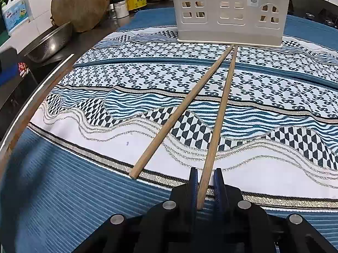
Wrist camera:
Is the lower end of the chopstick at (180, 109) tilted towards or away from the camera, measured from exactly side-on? Towards.
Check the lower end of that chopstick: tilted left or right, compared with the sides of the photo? Left.
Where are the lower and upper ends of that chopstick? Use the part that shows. (131, 177) and (233, 44)
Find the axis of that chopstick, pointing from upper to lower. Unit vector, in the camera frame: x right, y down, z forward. x=-0.55, y=0.74, z=-0.40
